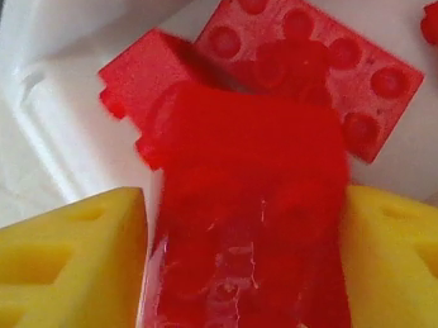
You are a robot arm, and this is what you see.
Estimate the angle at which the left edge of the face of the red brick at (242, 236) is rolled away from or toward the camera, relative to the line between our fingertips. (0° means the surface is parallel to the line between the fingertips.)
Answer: Toward by 1°
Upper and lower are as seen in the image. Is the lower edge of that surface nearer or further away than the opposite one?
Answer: Further away
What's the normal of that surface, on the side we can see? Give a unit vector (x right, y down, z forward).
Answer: [-0.03, 0.37, -0.93]
